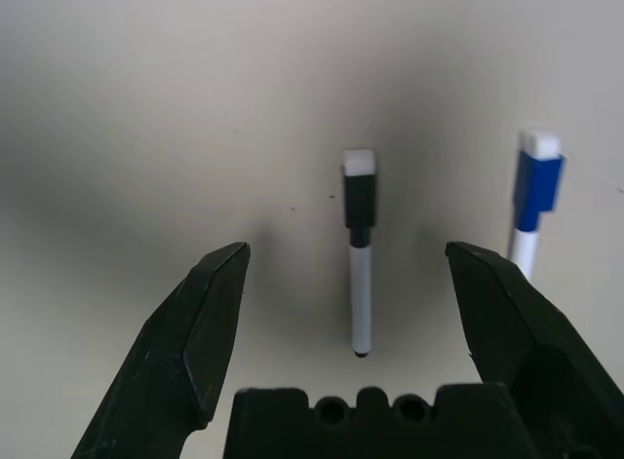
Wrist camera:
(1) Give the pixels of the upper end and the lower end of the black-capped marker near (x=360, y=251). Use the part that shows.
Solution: (x=359, y=149) and (x=360, y=357)
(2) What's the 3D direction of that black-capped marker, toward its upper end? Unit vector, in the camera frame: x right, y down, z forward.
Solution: x=-0.08, y=-0.81, z=-0.58
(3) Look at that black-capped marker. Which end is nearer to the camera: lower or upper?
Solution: The upper end.
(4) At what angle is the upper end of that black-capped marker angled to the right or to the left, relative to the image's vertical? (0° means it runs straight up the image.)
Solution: 0°.
